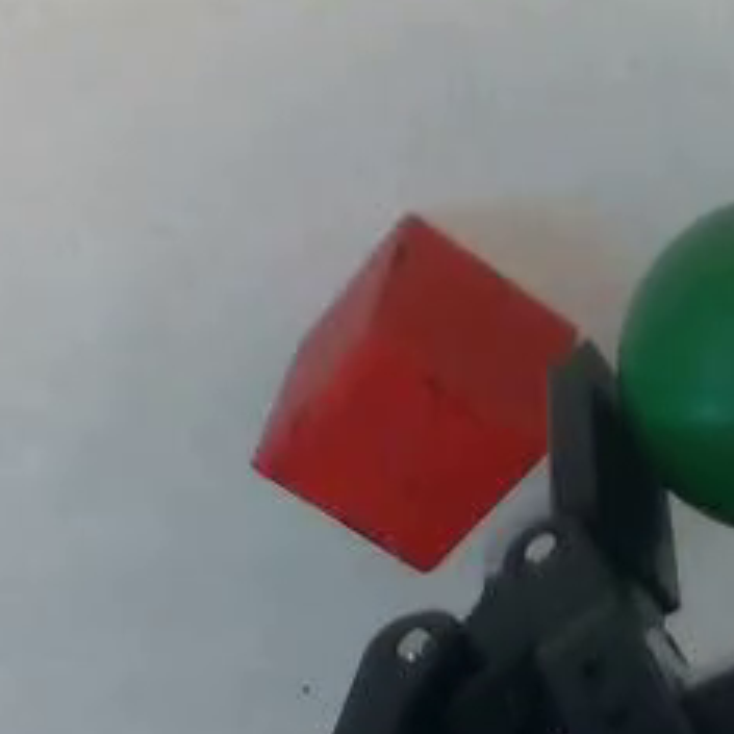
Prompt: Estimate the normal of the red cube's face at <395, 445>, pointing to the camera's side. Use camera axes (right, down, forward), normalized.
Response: (-0.19, 0.56, -0.81)

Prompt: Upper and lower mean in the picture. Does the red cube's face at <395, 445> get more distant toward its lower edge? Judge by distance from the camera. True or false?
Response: True

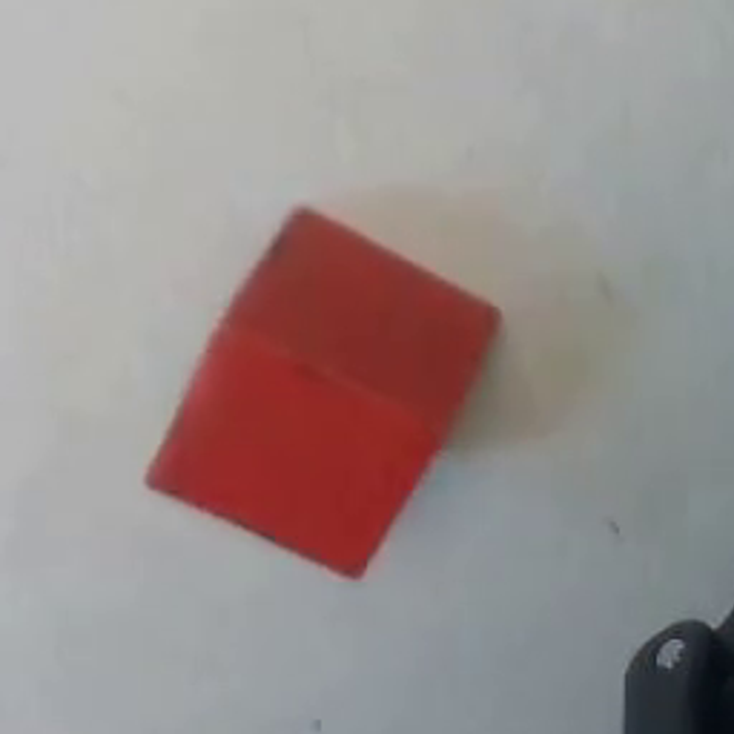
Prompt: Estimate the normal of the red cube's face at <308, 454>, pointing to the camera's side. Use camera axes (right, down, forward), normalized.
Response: (-0.26, 0.53, -0.81)

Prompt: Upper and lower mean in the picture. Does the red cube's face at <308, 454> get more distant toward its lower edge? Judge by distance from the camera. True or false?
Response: True

